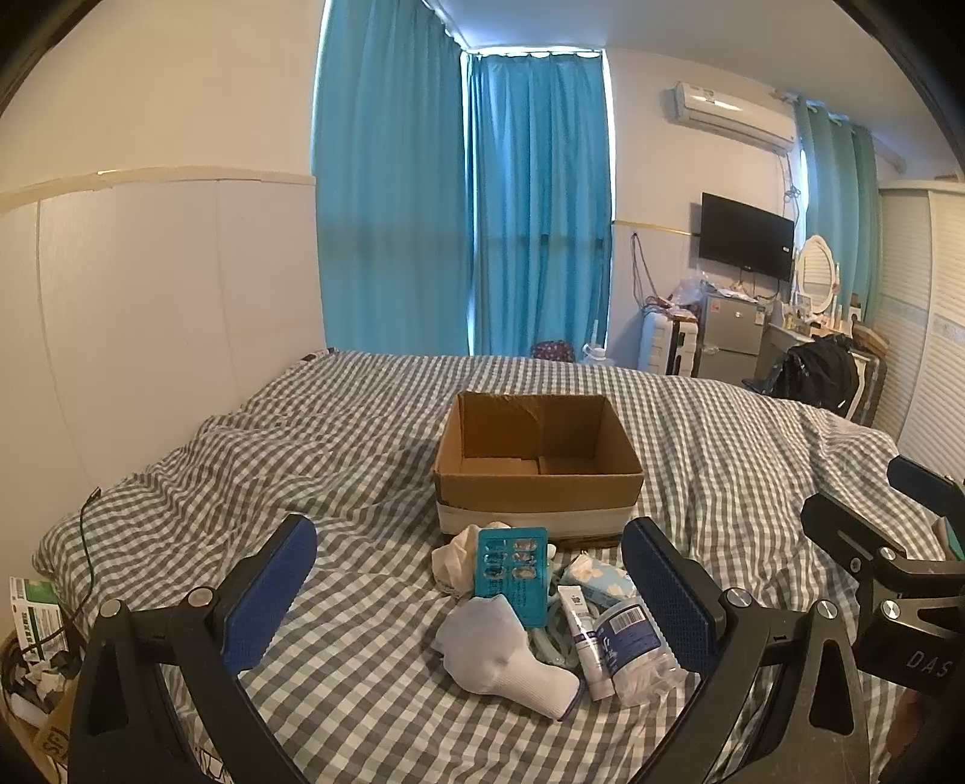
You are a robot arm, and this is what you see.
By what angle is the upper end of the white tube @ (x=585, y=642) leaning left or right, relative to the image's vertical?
16 degrees left
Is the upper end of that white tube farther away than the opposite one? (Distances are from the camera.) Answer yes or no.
Yes
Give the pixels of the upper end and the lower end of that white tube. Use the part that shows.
(x=567, y=583) and (x=601, y=699)
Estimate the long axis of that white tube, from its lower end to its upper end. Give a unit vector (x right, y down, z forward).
x=-0.16, y=-0.58, z=0.79
